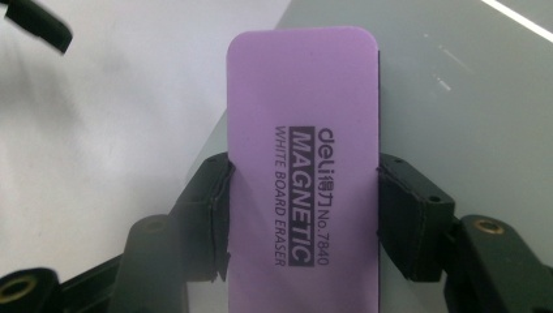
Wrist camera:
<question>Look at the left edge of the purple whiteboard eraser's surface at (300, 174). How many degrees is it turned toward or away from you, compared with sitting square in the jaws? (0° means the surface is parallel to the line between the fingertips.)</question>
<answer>7 degrees away from me.</answer>
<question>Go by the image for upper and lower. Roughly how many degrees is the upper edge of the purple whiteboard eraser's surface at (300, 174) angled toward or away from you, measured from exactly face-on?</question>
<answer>5 degrees toward me.</answer>
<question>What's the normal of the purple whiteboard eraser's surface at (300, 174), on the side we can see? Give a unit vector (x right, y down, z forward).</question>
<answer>[-0.12, 0.03, -0.99]</answer>
